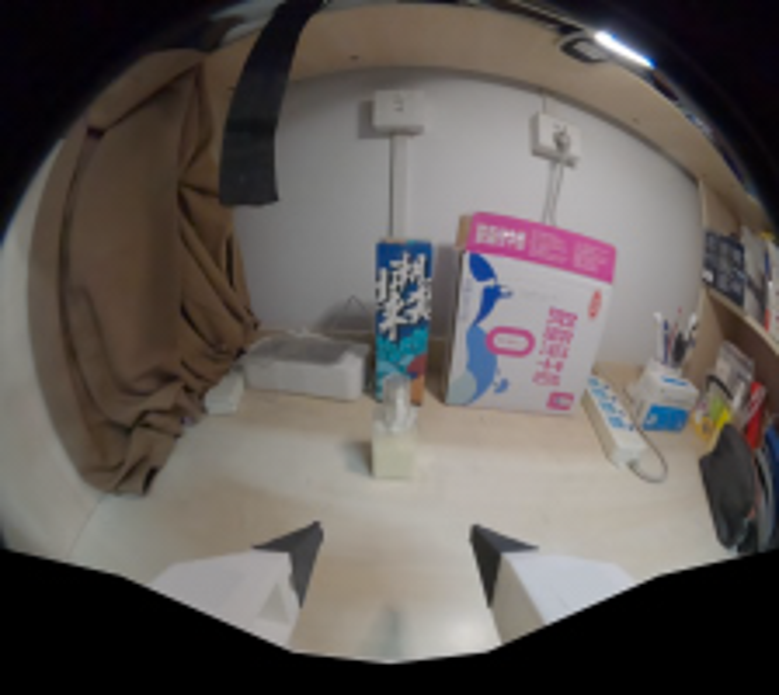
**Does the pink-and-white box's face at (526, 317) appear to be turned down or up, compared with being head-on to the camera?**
down

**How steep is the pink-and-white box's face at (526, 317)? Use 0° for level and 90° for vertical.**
90 deg

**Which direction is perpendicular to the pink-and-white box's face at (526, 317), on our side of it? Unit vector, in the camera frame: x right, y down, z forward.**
[-0.15, 0.39, -0.91]

